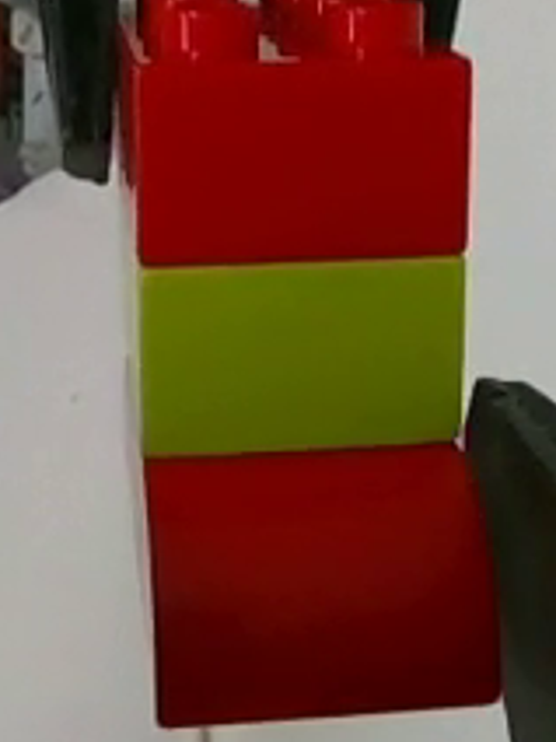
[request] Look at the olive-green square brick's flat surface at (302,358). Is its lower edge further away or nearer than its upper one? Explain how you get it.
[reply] Normal (right, down, forward): x=0.15, y=0.29, z=-0.94
Result: further away
